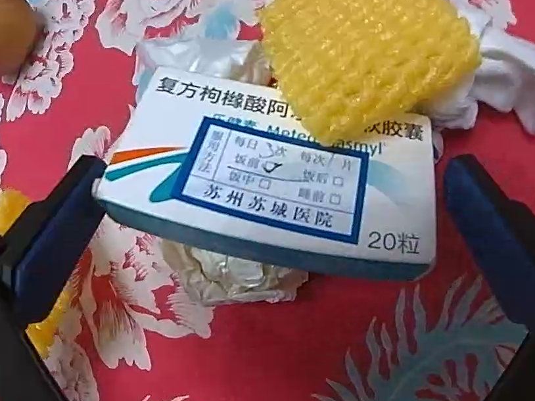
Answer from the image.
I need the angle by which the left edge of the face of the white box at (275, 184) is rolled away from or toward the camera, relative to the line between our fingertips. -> toward by 5 degrees
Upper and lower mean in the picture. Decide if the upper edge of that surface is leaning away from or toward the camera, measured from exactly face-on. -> away
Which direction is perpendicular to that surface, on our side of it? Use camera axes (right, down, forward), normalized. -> [0.07, -0.40, -0.91]
